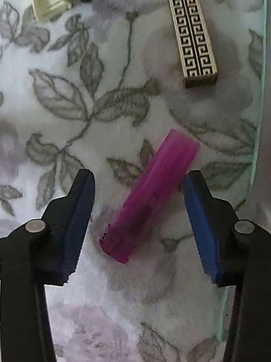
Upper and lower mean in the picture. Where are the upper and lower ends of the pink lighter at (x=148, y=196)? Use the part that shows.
(x=184, y=135) and (x=109, y=256)
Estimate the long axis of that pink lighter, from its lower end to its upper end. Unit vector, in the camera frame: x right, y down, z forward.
(0.52, -0.85, -0.07)
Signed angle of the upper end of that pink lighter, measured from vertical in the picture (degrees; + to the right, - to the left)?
32
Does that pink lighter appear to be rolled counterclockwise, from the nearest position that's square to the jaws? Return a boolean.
False
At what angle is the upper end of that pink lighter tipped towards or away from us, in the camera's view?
6° towards.
